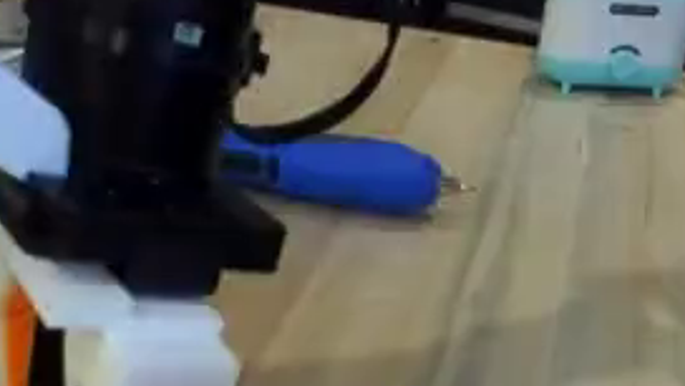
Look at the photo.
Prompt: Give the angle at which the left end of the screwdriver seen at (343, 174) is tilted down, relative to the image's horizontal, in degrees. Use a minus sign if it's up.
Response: -5

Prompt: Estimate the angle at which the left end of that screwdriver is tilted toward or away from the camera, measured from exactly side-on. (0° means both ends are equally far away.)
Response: 9° away

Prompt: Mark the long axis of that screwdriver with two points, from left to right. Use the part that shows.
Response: (221, 163) and (462, 185)

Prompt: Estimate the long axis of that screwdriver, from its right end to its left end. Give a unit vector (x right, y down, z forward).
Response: [-0.99, -0.08, 0.15]

